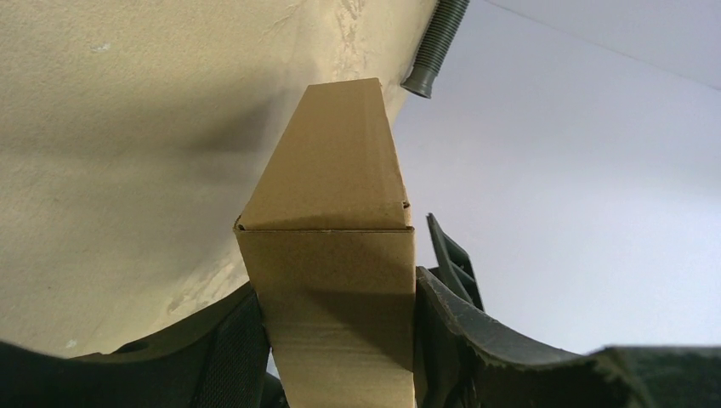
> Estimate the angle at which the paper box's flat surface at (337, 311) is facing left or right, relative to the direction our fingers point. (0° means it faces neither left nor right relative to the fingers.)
Left by 1°.
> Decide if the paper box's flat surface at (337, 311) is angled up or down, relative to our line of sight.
Down.
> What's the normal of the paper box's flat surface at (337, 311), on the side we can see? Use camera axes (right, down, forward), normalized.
(-0.03, 0.49, -0.87)
